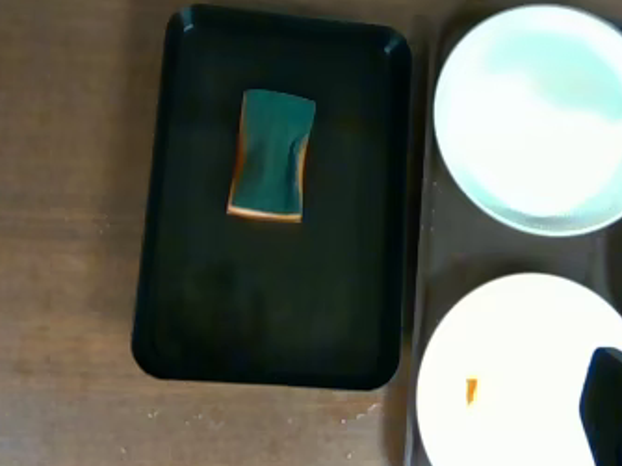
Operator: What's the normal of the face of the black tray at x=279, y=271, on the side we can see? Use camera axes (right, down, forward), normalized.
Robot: (0.15, -0.07, -0.99)
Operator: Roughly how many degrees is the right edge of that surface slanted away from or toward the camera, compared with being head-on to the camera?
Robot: 6 deg away from the camera
